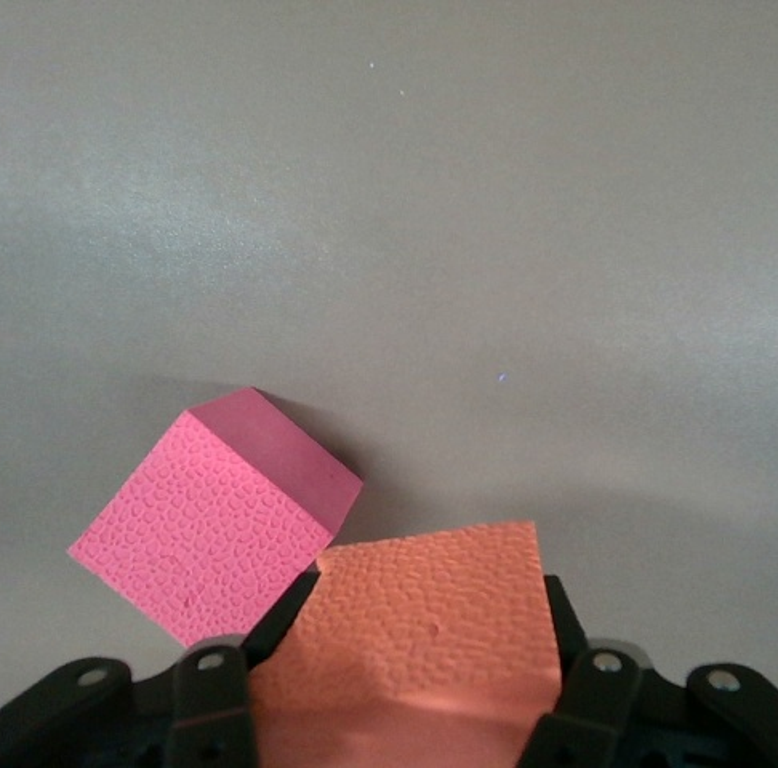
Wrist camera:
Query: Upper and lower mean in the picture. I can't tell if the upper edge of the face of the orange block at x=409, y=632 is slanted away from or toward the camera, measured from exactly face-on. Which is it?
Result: away
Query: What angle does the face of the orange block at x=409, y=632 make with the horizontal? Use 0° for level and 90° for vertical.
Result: 79 degrees
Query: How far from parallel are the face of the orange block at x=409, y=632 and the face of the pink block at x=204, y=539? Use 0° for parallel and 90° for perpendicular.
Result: 79 degrees
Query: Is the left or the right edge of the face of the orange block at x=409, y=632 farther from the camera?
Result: left
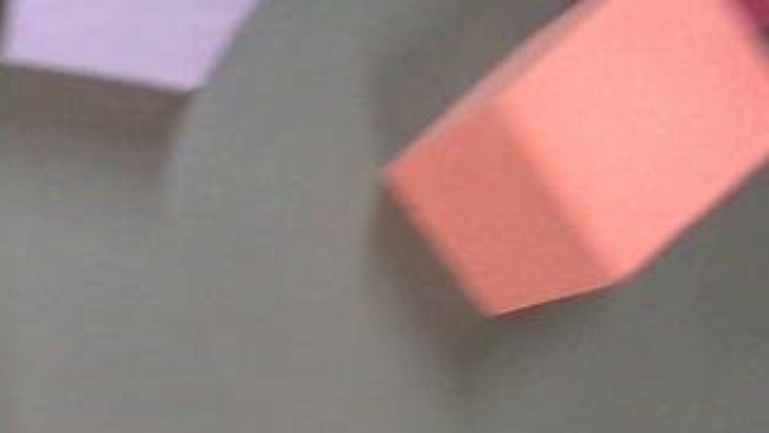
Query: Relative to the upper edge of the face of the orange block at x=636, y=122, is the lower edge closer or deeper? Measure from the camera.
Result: closer
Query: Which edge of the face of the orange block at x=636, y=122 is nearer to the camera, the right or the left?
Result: left
